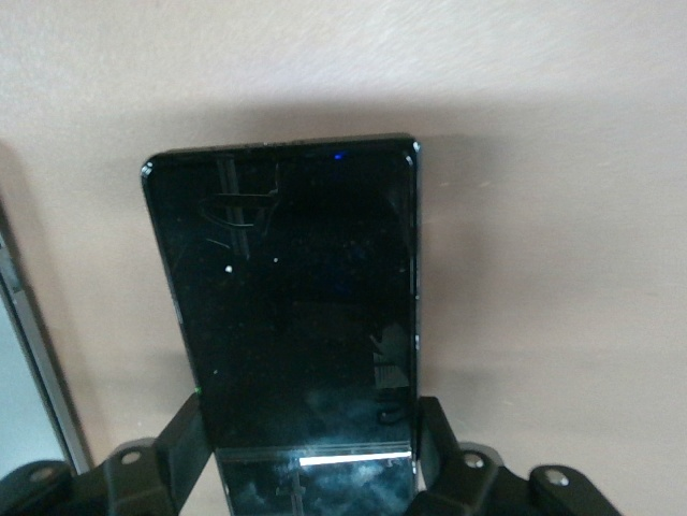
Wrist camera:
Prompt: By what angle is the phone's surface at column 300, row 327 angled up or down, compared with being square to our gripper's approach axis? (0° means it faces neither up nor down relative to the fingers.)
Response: 14 degrees down.

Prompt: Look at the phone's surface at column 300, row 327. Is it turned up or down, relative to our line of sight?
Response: Down.

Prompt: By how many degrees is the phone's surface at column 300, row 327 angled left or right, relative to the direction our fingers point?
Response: 3 degrees left.

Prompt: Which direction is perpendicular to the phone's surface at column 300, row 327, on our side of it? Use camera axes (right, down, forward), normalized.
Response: x=-0.05, y=0.36, z=-0.93

